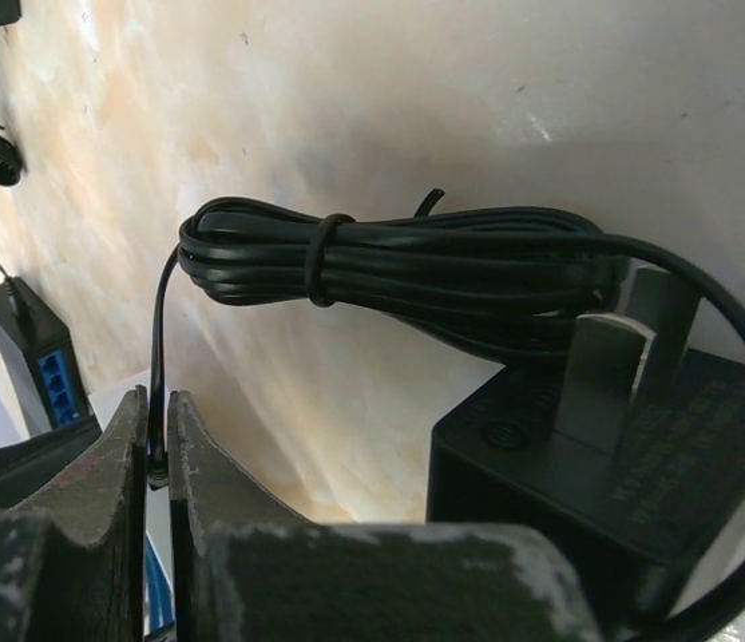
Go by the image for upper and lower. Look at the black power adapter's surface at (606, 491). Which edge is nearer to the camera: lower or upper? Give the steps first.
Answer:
Normal (right, down, forward): (-0.07, -0.80, -0.59)
Result: The lower edge.
